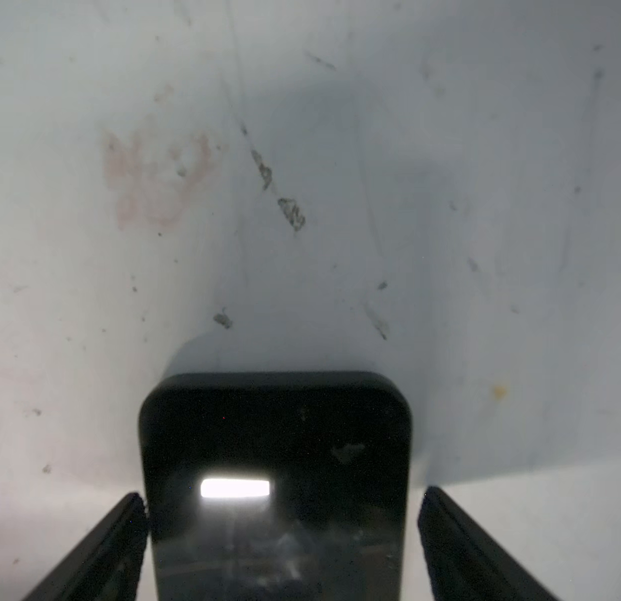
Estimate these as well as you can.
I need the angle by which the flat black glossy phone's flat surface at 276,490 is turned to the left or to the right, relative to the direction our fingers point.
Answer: 0 deg.
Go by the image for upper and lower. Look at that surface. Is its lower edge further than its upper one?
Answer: Yep.
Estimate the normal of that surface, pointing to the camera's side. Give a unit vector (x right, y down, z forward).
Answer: [0.10, 0.20, -0.97]
